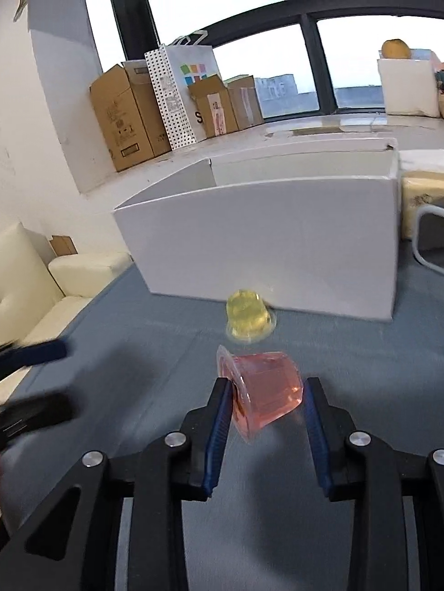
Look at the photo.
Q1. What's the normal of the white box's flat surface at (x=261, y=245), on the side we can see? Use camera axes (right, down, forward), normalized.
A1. (-0.49, 0.63, -0.60)

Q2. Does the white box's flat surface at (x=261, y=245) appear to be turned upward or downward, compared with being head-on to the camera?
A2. Down.

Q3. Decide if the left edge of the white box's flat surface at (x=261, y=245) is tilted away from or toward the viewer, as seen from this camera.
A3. Away.

